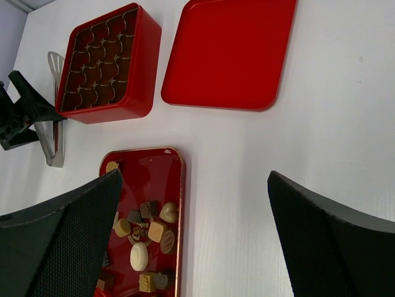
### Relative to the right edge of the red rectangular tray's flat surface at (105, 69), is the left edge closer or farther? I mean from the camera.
farther

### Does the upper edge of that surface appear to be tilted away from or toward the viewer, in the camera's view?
away

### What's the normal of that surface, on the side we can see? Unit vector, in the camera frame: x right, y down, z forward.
x=-0.45, y=-0.22, z=-0.86

